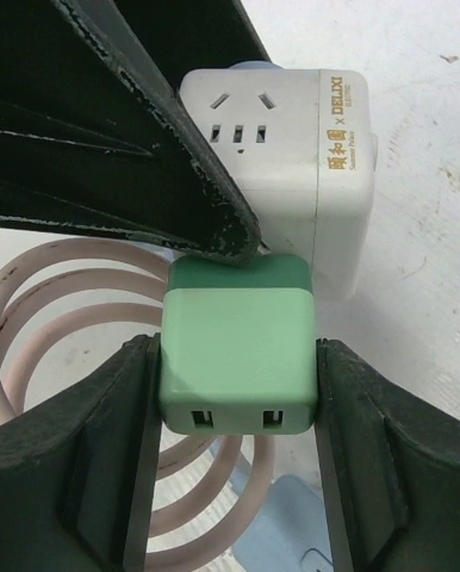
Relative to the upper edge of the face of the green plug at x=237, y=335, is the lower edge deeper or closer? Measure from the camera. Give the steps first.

Normal (right, down, forward): (-0.04, -0.52, -0.85)
Result: Closer.

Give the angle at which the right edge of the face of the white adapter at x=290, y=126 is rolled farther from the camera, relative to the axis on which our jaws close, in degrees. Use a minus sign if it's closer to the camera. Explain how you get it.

Normal (right, down, forward): (-0.06, -0.51, -0.86)
Line between the fingertips: (1.00, 0.00, -0.03)
Result: -2

